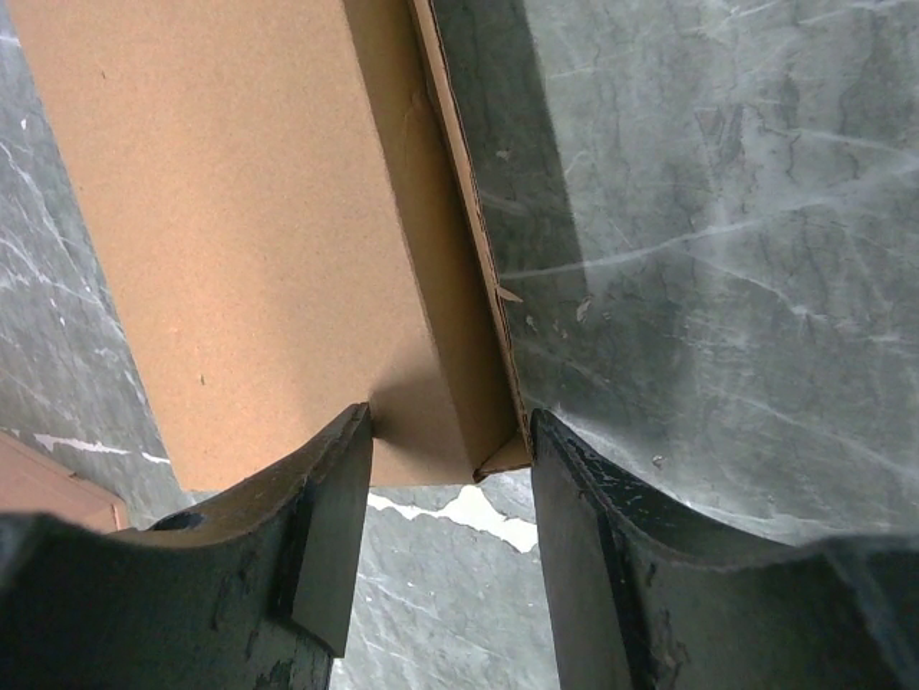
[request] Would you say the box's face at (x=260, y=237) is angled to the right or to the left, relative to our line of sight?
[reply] To the left.
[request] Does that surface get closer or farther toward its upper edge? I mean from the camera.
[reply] Closer.
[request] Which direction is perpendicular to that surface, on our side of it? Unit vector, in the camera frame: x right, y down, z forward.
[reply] [-0.49, 0.26, -0.84]
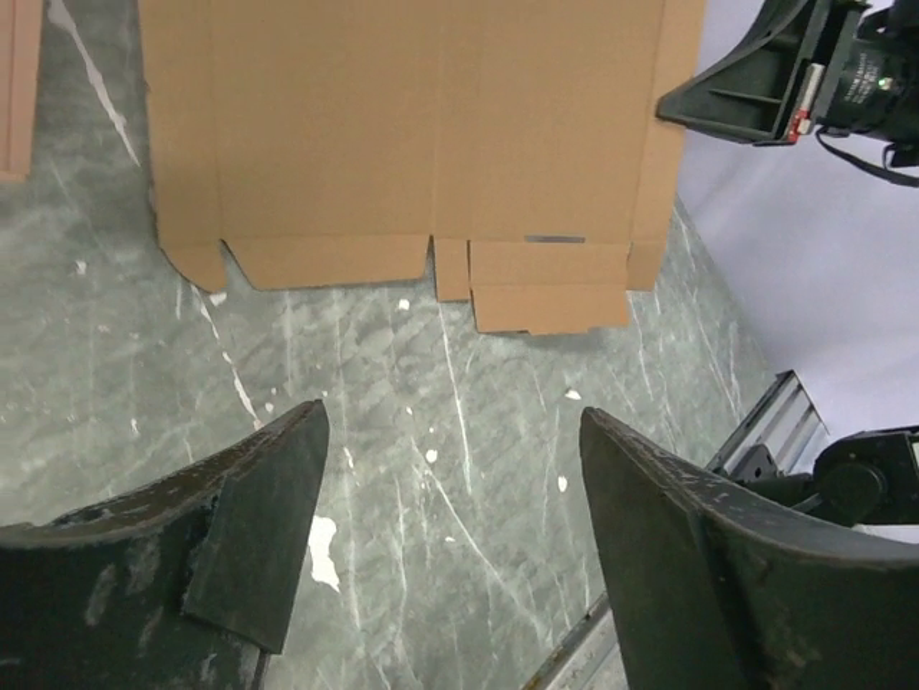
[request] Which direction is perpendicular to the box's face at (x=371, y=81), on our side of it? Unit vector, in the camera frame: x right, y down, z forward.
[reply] [0.45, 0.30, -0.84]
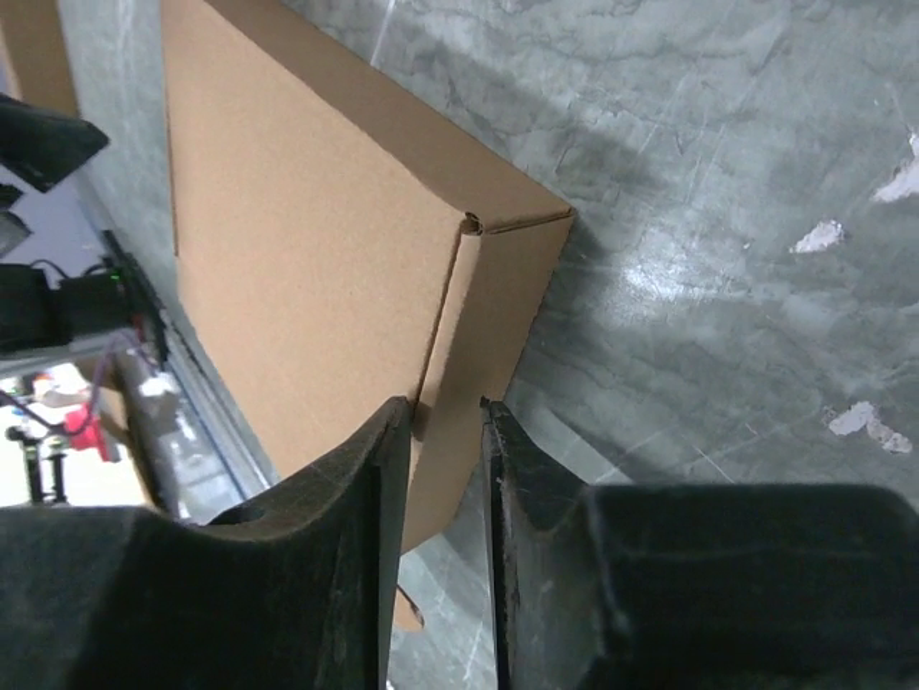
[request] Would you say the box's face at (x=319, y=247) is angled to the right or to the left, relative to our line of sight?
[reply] To the left.
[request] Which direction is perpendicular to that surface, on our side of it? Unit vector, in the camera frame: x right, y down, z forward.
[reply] [-0.75, 0.24, -0.61]
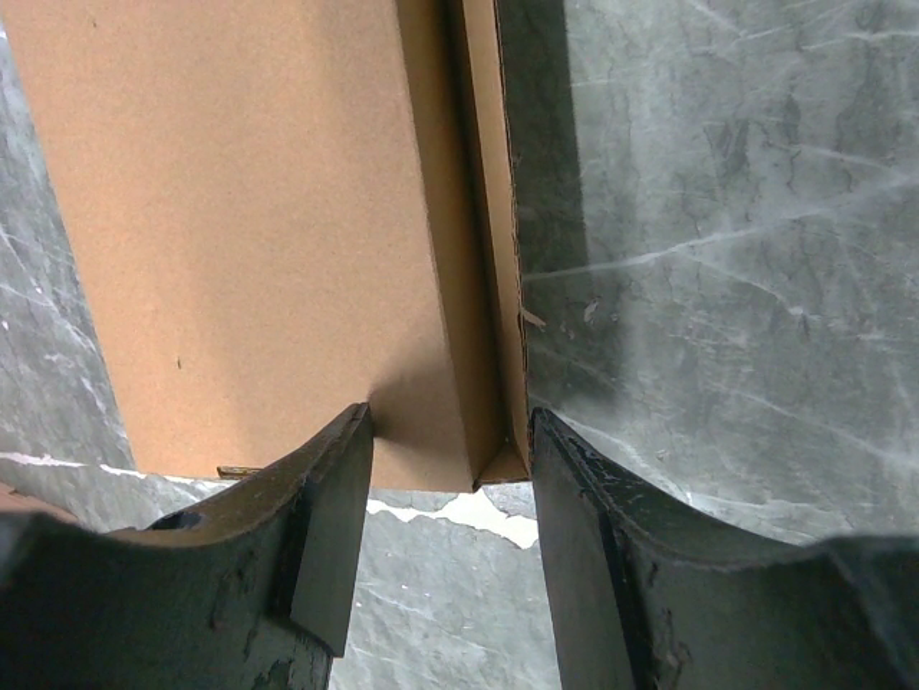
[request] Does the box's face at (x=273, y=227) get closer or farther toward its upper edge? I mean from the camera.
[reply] Closer.
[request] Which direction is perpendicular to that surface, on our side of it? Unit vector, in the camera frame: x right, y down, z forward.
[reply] [-0.39, 0.27, -0.88]
